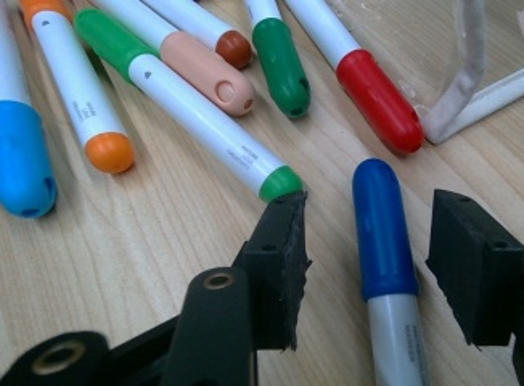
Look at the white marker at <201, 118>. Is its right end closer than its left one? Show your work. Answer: Ends: right <292, 198>; left <80, 12>
Axis, left to right (right, down, forward): (0.66, 0.61, -0.44)
Result: Yes.
